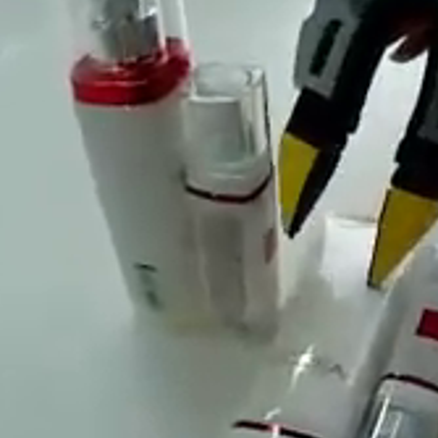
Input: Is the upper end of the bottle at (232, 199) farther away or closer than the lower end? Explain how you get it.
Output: Ends: upper (216, 63); lower (247, 336)
Axis, lower to upper (right, down, forward): (-0.11, -0.79, -0.60)
Result: Closer.
